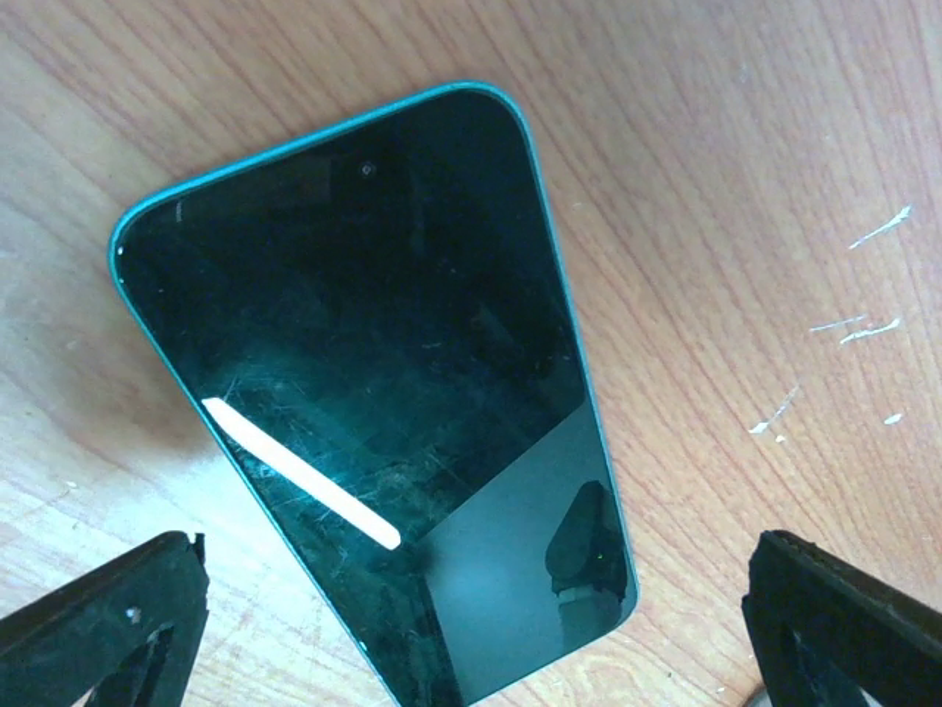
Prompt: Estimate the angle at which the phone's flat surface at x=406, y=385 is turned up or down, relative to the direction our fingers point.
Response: 0°

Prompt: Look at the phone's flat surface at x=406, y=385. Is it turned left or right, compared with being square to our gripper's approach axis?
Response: right

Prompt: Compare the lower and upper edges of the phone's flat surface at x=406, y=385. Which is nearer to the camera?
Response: the upper edge

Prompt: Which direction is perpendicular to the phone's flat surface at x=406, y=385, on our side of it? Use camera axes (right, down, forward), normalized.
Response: [0.31, 0.39, -0.87]

